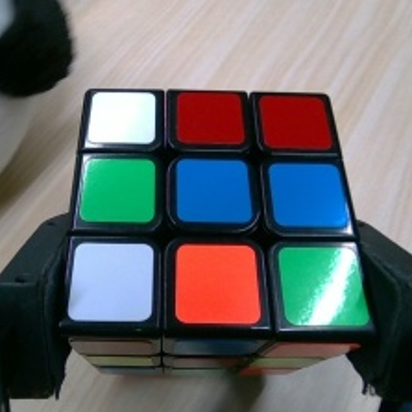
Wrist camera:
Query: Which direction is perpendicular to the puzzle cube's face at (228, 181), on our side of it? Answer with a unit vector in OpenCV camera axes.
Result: [0.09, -0.46, -0.89]
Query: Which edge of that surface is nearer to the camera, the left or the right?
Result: Left
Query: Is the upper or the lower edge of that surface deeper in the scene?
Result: Upper
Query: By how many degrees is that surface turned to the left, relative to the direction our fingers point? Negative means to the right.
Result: 0
